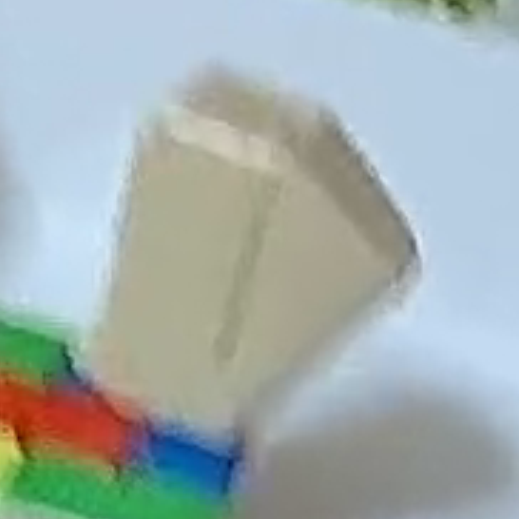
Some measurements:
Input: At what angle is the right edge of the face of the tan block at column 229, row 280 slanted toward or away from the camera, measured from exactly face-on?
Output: 11° toward the camera
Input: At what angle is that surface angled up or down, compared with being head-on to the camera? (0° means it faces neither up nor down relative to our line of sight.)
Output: 29° down
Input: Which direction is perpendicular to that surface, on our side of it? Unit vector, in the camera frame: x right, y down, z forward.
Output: x=-0.15, y=0.47, z=-0.87
